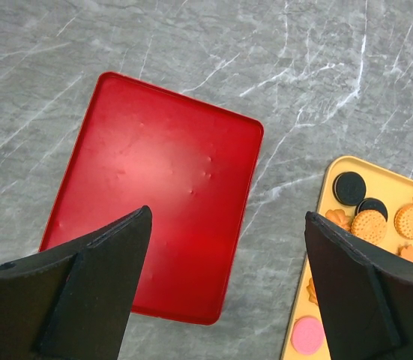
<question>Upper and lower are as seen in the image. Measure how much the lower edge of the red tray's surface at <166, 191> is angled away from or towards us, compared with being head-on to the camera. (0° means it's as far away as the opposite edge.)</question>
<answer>4° towards</answer>
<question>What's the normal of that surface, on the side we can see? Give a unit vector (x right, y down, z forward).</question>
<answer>[0.15, -0.10, -0.98]</answer>
